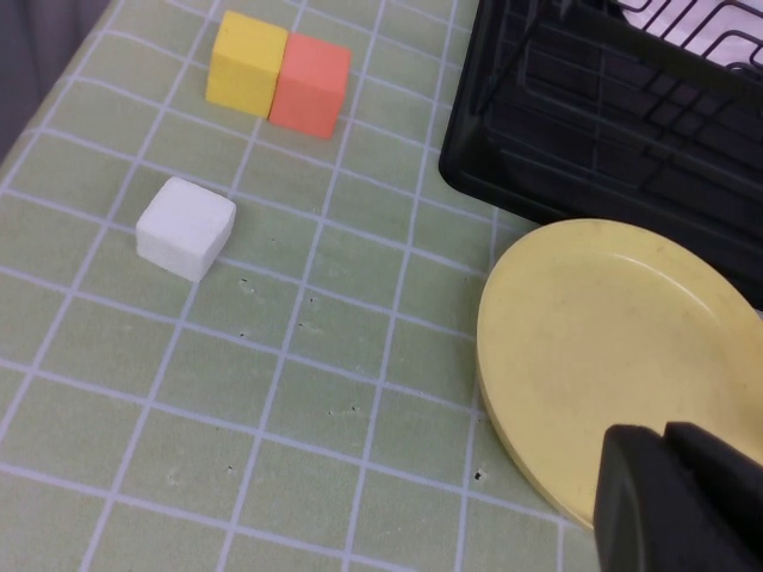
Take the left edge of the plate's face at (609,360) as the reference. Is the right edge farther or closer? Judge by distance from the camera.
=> farther
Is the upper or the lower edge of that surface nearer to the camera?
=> lower
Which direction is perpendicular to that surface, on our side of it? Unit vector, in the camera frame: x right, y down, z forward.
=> x=0.27, y=-0.52, z=-0.81
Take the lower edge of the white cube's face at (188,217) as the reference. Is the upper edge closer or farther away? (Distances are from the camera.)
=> farther away
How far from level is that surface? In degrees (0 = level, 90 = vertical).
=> 6°
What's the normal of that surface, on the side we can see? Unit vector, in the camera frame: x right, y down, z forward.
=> x=0.22, y=-0.46, z=-0.86
